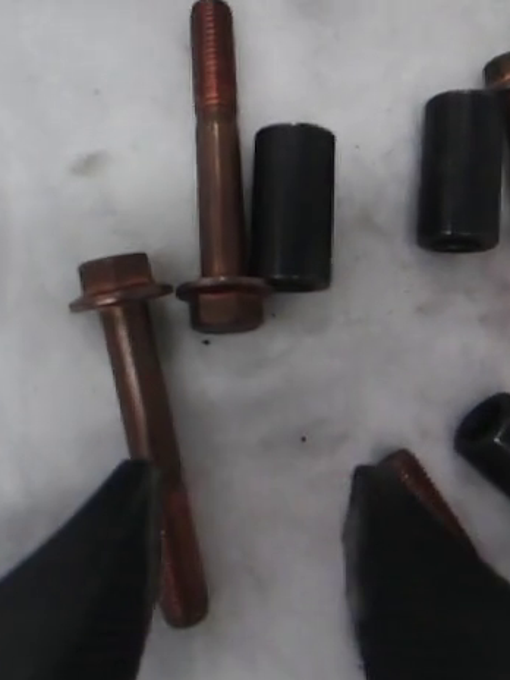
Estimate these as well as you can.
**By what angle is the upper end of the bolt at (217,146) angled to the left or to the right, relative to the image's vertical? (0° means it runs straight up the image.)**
3° left

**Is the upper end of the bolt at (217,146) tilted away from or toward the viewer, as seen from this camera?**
away

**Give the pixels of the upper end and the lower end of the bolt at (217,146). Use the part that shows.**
(210,0) and (224,278)

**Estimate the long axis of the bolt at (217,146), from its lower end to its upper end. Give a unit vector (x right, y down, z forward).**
x=-0.06, y=-0.98, z=0.18

